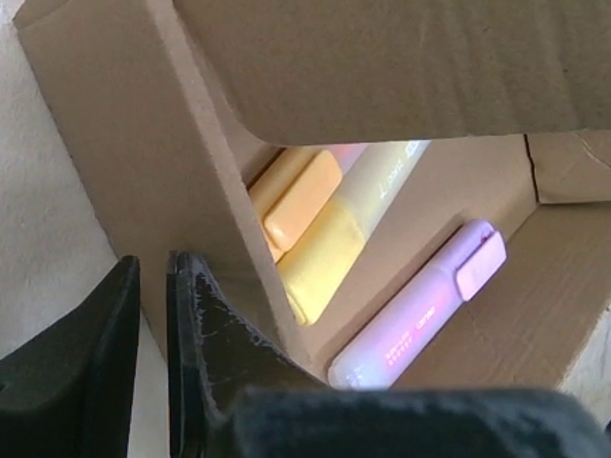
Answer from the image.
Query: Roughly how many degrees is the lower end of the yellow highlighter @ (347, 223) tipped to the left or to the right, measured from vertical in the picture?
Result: 35° left
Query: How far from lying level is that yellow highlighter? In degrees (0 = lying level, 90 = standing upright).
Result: 2°
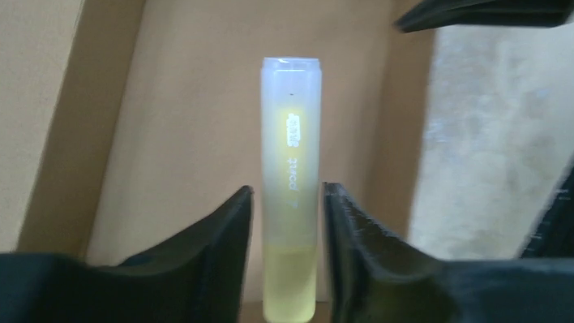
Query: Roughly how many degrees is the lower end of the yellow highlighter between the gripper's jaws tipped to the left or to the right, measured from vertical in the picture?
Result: 1° left
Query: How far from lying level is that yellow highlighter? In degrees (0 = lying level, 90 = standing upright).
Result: 18°
